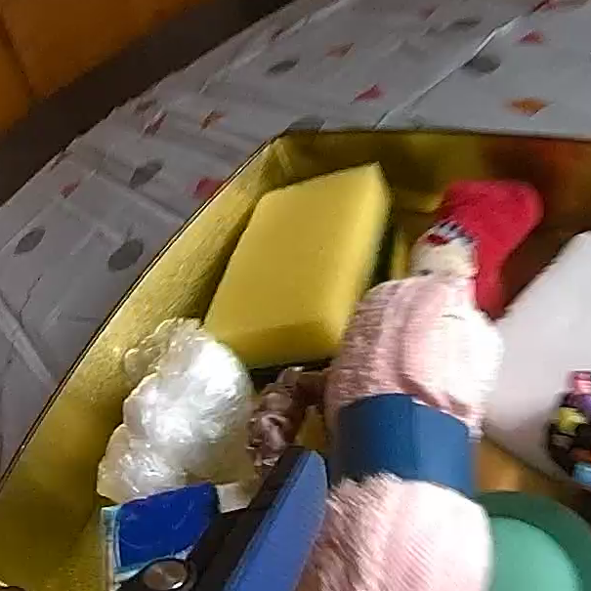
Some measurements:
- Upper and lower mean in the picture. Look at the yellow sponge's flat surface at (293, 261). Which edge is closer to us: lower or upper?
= lower
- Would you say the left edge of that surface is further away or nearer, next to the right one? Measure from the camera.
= further away
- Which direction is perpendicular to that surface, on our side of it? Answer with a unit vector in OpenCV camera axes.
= (-0.47, -0.64, -0.61)
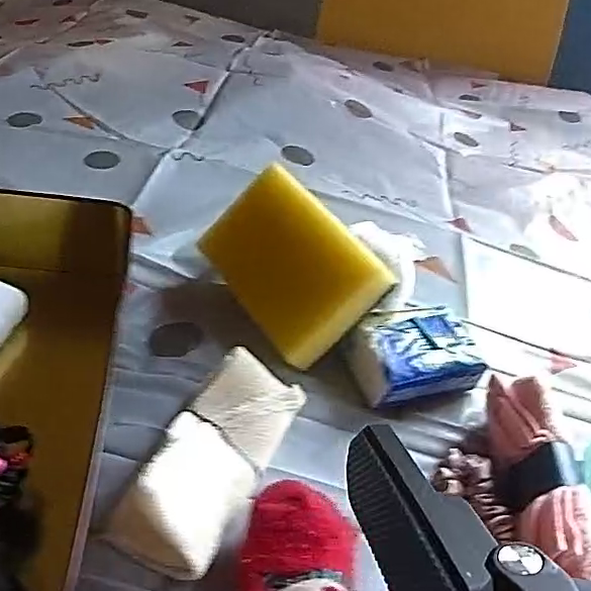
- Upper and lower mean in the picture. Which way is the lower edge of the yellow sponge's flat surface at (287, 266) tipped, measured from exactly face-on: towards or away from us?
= towards
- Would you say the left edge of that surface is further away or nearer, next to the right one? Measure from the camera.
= further away
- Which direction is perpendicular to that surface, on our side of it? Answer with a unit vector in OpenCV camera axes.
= (-0.42, -0.29, -0.86)
